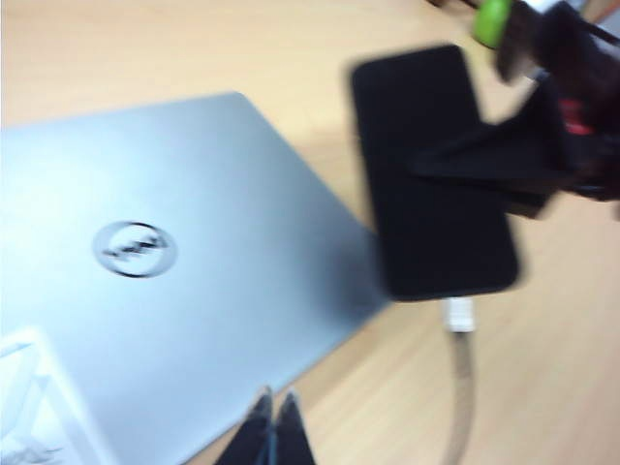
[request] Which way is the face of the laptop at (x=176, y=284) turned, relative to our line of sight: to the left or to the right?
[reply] Right.
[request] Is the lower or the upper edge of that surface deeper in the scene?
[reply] Upper.
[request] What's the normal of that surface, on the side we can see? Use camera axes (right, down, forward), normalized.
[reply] x=0.36, y=-0.59, z=-0.72
